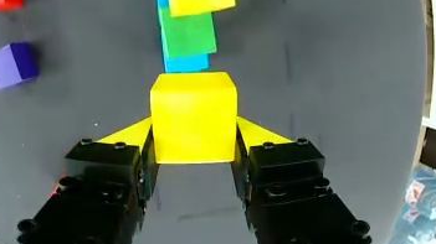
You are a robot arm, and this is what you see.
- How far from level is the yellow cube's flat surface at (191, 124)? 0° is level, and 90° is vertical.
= 5 degrees
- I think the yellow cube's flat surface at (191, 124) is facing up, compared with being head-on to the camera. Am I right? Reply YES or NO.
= NO
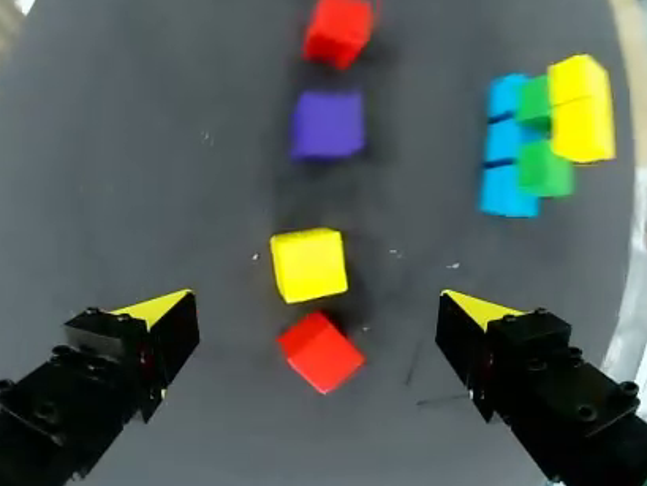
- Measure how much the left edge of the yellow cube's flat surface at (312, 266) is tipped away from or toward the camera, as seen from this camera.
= 12 degrees toward
